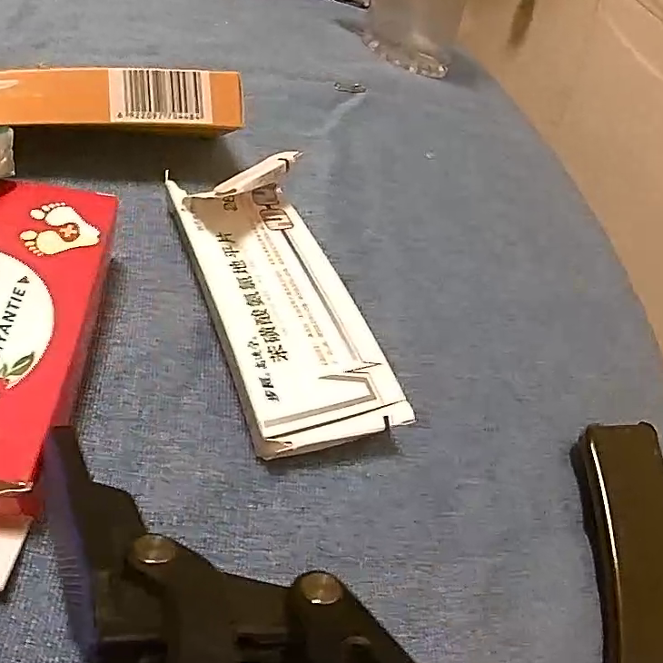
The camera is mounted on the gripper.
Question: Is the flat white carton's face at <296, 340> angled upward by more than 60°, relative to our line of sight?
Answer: No.

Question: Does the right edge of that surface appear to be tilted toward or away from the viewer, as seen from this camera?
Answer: Away.

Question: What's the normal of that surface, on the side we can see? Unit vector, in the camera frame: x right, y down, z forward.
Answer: x=0.33, y=-0.63, z=-0.70

